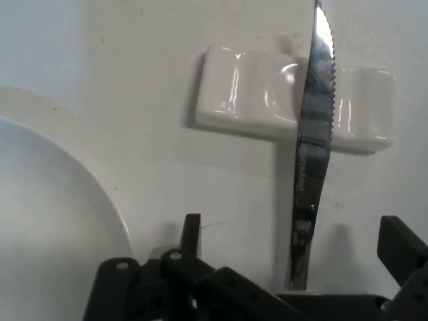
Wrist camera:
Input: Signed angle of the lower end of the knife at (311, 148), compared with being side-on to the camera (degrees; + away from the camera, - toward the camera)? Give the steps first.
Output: Ends: lower (296, 290); upper (328, 0)
Axis, upper to lower (right, down, forward): x=-0.09, y=0.99, z=0.08
Result: 2
